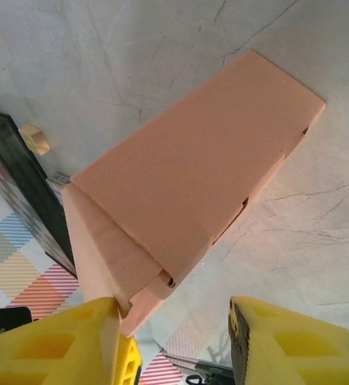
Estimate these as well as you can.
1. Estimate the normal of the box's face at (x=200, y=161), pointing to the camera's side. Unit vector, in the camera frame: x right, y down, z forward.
[0.15, -0.47, -0.87]
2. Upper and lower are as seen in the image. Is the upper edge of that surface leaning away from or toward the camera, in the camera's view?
Away
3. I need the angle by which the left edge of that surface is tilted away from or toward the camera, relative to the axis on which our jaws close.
9 deg toward
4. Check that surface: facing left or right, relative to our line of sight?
Right
